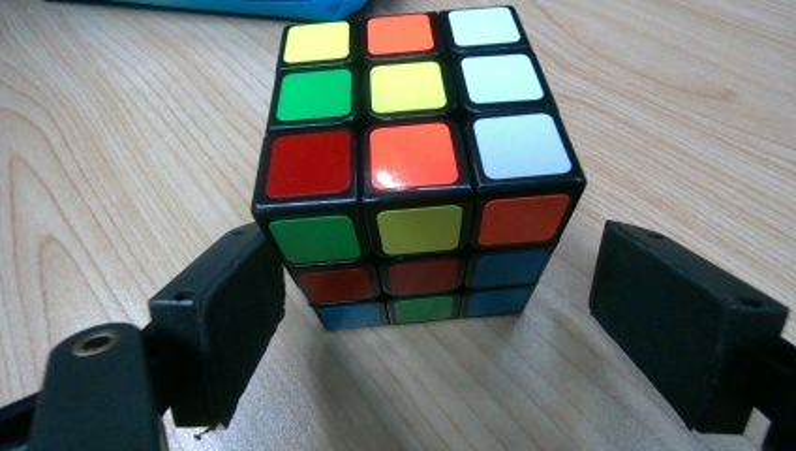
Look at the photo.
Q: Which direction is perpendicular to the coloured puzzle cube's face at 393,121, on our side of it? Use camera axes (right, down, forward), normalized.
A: x=-0.07, y=-0.53, z=-0.85
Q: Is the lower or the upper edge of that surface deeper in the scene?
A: upper
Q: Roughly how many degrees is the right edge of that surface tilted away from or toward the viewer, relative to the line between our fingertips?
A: 4 degrees toward
